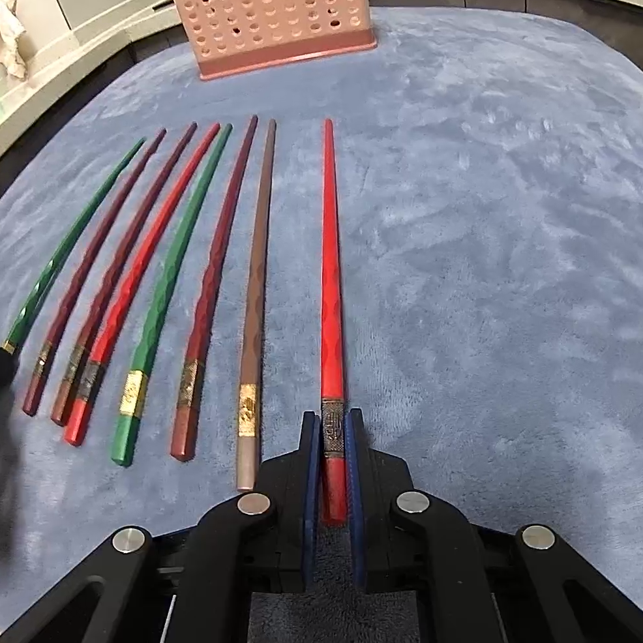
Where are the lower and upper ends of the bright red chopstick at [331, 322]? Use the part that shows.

[335, 526] and [328, 119]

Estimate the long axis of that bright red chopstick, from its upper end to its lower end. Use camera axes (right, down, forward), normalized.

x=0.00, y=0.79, z=-0.62

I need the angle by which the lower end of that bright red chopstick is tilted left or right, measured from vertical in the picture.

right by 1°

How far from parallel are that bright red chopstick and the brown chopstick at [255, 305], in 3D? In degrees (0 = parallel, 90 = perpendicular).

4°

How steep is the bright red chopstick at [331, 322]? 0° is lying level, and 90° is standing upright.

4°

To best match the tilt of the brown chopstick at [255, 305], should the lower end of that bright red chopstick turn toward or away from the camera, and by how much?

turn it away from the camera by 3°

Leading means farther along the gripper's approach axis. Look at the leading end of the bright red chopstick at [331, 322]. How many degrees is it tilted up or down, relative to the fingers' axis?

up by 38°

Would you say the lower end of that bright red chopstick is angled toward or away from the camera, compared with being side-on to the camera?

toward

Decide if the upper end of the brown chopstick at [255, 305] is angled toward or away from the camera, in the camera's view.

away

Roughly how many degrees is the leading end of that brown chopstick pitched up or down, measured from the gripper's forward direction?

up by 41°

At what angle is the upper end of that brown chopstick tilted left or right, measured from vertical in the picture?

right by 4°

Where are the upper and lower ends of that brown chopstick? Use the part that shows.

[272, 120] and [248, 491]

